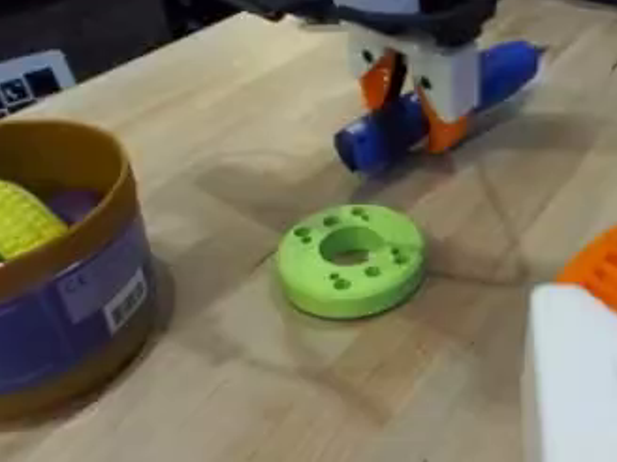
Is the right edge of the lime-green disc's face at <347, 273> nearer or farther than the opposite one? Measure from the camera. nearer
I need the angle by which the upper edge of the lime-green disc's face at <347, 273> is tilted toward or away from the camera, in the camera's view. away by 48°
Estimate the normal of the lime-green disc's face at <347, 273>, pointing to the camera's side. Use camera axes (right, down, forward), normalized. x=-0.14, y=-0.78, z=-0.61
